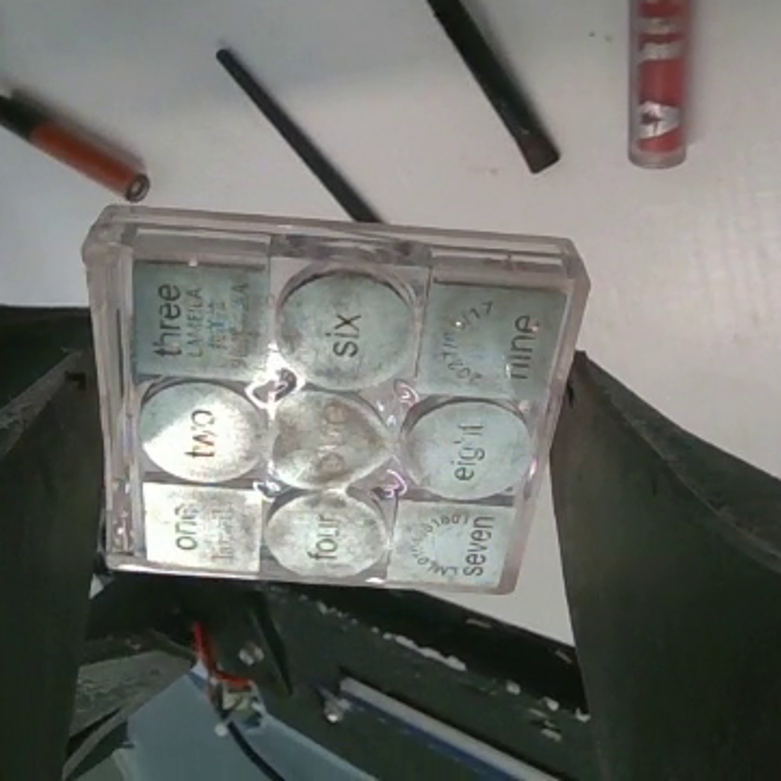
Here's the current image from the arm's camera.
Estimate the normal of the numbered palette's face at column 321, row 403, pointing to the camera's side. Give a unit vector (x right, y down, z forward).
(0.02, 0.53, -0.85)
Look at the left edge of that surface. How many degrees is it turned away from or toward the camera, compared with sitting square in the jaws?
away by 1°
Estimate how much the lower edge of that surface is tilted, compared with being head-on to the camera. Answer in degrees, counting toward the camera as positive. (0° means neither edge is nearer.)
-33
